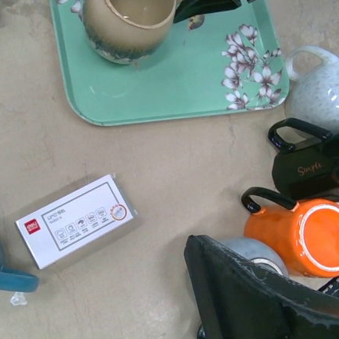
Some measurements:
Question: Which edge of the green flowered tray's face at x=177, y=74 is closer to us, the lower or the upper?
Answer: lower

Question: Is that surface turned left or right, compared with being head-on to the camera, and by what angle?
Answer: right by 24 degrees

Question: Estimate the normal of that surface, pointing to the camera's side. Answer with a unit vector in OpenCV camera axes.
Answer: (0.35, -0.24, -0.91)

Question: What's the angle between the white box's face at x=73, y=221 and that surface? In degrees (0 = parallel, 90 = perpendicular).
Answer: 1 degree

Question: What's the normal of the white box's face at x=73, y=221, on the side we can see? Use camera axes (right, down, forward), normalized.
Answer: (0.35, -0.23, -0.91)

